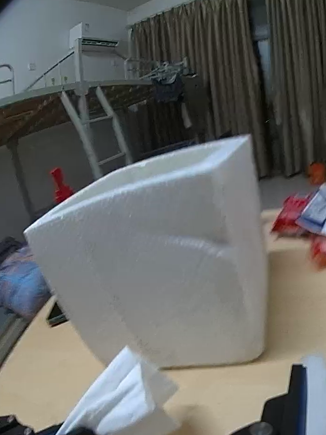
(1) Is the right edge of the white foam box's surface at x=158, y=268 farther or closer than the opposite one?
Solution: closer
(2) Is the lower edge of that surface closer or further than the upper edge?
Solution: further
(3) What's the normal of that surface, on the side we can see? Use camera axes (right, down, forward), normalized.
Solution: [-0.33, 0.37, -0.87]
